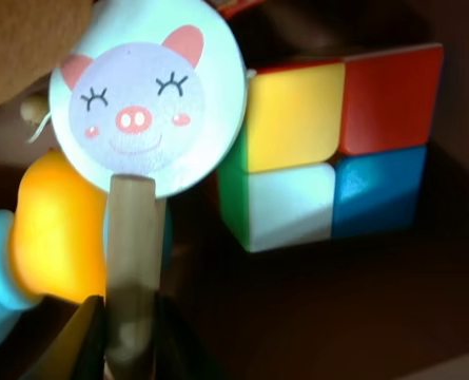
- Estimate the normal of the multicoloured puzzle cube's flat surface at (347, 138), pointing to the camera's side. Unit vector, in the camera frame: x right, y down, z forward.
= x=0.29, y=0.38, z=-0.88
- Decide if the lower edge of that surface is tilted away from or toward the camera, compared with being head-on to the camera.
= Away
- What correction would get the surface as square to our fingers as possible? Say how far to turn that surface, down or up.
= Turn it 4° down
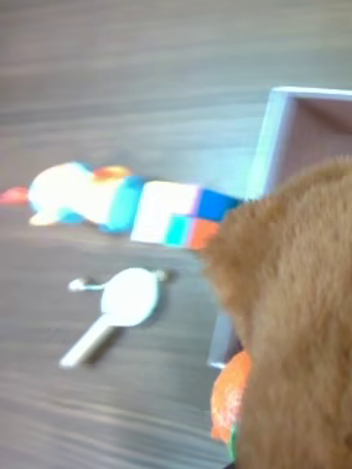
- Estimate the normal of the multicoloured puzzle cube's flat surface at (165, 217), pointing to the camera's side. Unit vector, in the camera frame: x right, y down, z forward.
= x=-0.68, y=-0.16, z=-0.71
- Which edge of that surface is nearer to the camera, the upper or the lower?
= Lower
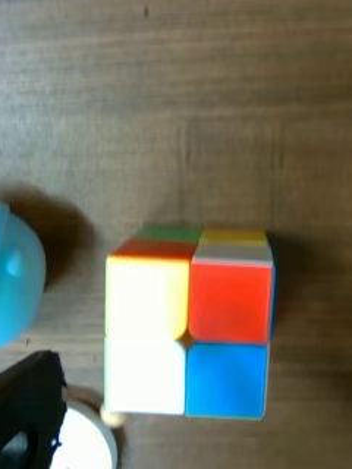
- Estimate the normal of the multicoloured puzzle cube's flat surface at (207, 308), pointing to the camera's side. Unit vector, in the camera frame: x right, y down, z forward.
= x=-0.22, y=0.18, z=-0.96
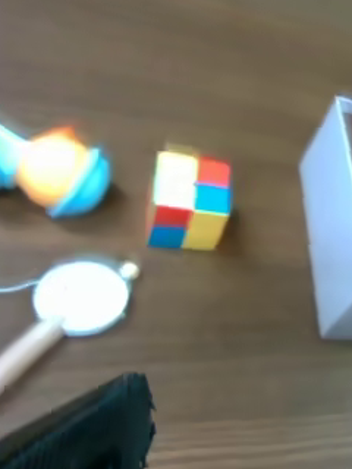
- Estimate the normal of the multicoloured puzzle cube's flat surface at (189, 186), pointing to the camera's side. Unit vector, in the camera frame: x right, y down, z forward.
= x=0.16, y=-0.56, z=-0.81
